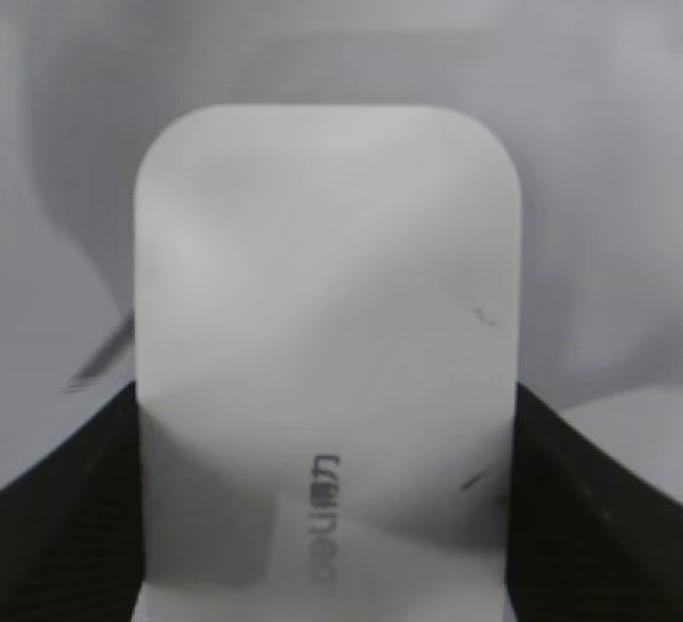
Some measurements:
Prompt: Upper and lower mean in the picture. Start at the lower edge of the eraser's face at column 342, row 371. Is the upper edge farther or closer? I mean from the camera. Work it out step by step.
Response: Normal (right, down, forward): (0.00, 0.12, -0.99)
Result: closer

